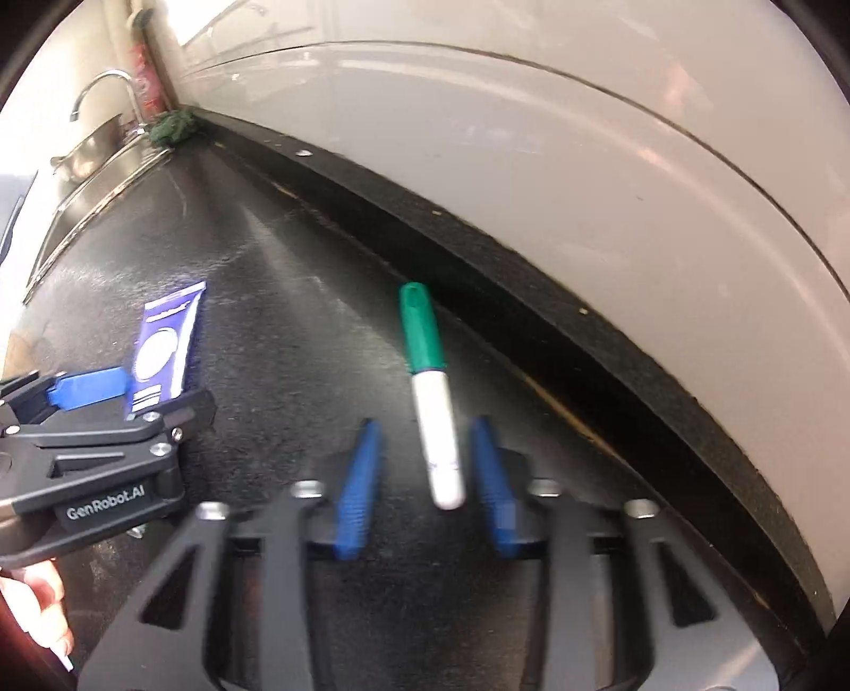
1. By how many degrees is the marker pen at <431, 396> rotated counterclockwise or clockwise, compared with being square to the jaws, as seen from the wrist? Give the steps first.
Ends: upper <412, 282>; lower <450, 509>
Axis, lower to upper (right, down, forward): x=-0.14, y=-0.87, z=0.48
Fingers: x=0.01, y=-0.25, z=0.97
Result: Counterclockwise by 12 degrees.
